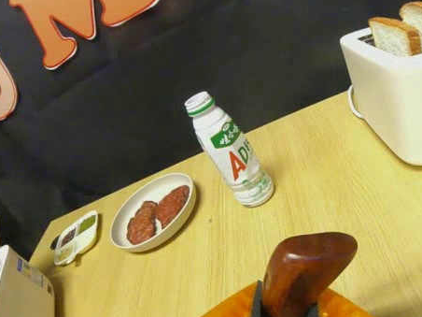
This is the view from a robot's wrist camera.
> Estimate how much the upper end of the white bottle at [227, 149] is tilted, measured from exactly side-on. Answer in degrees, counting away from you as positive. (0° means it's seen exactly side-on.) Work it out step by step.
Ends: upper [194, 94]; lower [262, 202]
Axis, lower to upper (right, down, forward): [-0.48, -0.81, -0.35]
Result: -21
